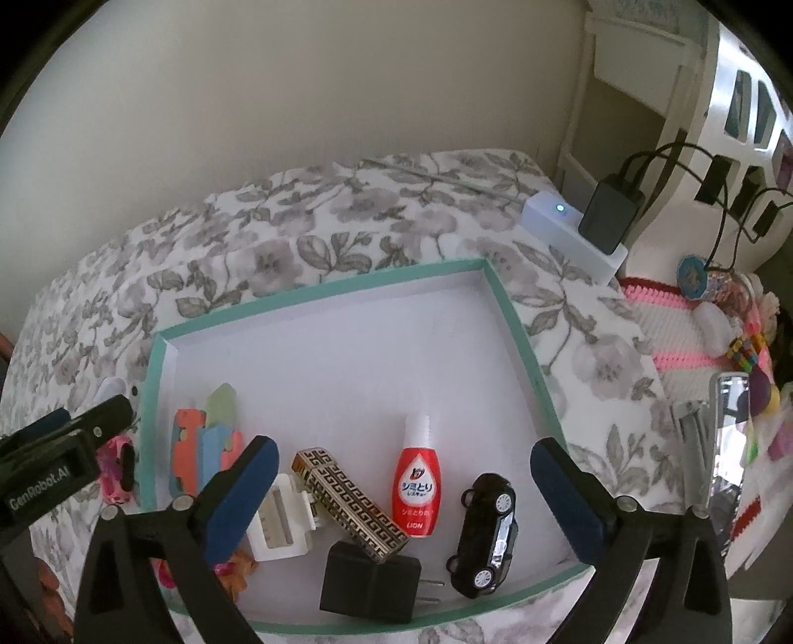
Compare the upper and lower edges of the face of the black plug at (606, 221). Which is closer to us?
The upper edge.

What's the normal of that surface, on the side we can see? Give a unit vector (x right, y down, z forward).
x=-0.72, y=0.62, z=-0.31

